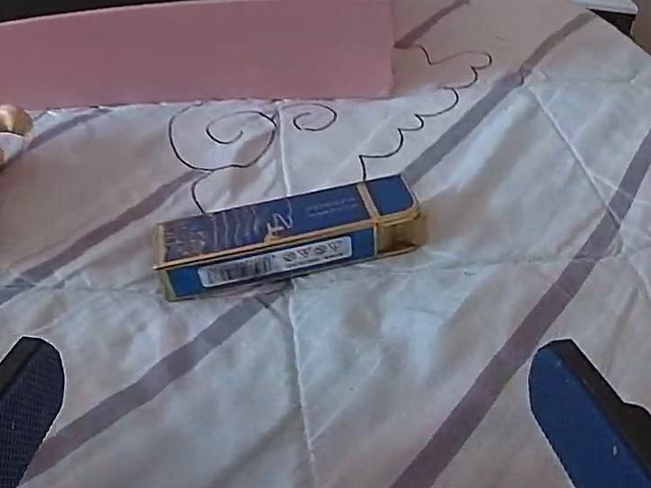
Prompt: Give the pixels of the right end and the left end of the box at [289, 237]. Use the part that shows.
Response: [421, 206] and [155, 266]

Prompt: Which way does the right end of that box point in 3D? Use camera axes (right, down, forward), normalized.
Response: x=0.97, y=-0.22, z=0.12

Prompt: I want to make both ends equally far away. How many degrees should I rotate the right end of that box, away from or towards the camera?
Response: turn it towards the camera by 4°

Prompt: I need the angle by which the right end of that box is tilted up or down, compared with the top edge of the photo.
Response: up by 13°

